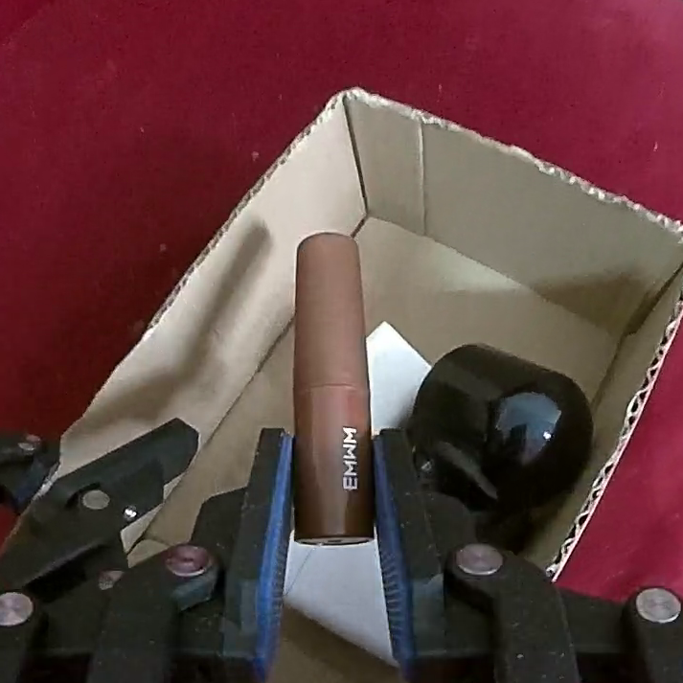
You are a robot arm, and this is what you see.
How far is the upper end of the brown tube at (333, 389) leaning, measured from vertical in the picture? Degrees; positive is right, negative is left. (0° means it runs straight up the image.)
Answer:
-2
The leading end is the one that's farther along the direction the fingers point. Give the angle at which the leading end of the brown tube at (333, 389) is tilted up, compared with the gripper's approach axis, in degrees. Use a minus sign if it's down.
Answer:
43
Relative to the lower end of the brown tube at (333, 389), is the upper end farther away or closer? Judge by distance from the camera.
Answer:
farther away
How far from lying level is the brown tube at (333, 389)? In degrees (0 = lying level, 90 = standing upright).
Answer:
4 degrees
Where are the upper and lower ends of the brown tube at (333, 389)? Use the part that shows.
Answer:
(327, 233) and (339, 544)
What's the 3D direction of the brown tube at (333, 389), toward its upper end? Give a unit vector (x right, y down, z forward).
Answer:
x=-0.04, y=-0.88, z=0.47
